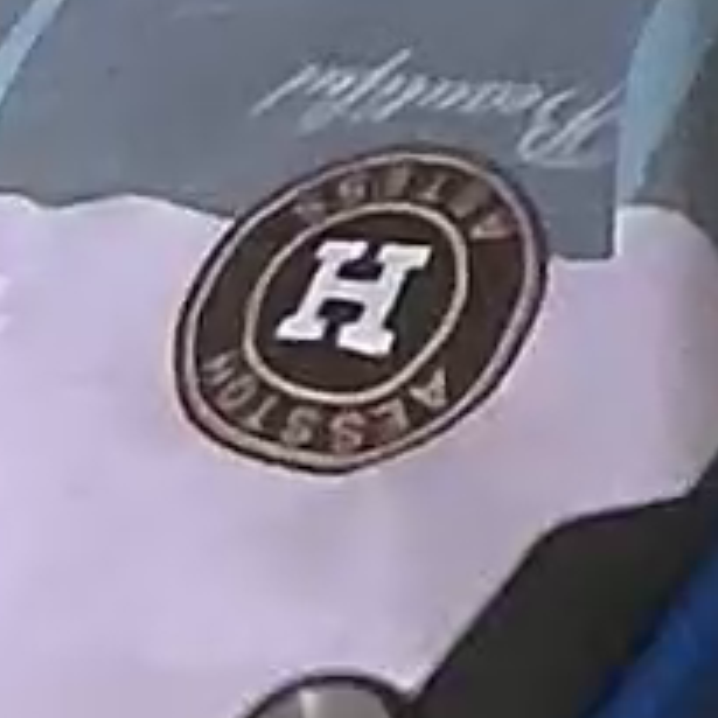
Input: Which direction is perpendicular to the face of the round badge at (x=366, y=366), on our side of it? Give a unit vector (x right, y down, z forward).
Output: x=-0.38, y=-0.64, z=-0.67
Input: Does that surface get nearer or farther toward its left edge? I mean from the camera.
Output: Farther
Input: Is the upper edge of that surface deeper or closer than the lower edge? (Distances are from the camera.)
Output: Deeper
